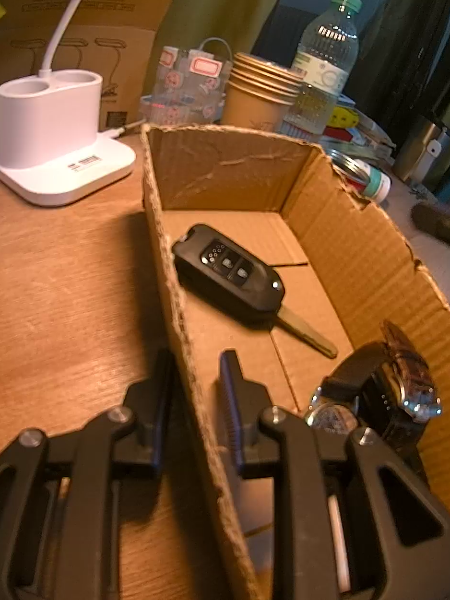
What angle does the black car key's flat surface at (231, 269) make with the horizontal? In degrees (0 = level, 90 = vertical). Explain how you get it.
Normal (right, down, forward): (0.34, -0.50, -0.80)
Up: (0.32, -0.57, -0.76)
Result: 5 deg
